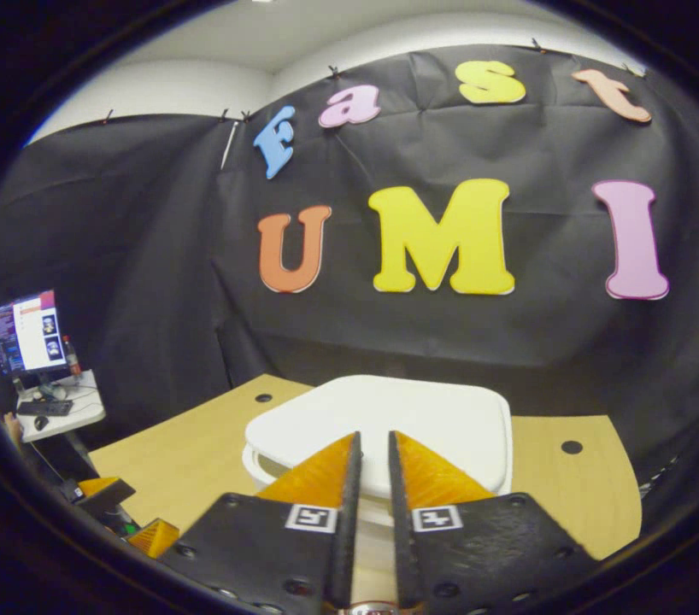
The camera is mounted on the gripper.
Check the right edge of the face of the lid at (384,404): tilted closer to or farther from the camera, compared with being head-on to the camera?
closer
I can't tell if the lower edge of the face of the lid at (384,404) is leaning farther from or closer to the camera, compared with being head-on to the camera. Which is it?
closer
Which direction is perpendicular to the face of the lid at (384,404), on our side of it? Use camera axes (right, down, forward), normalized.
x=-0.10, y=-0.99, z=-0.13
